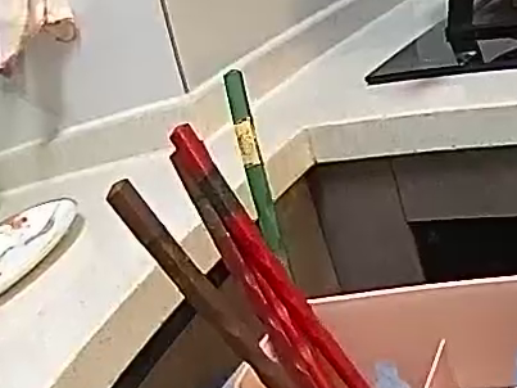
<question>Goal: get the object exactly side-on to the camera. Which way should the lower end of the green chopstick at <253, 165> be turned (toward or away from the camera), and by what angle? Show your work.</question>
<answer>Ends: lower <279, 261>; upper <231, 68>
Axis, upper to lower (right, down, forward): (0.29, 0.95, -0.08)
Result: Turn it 7 degrees away from the camera</answer>
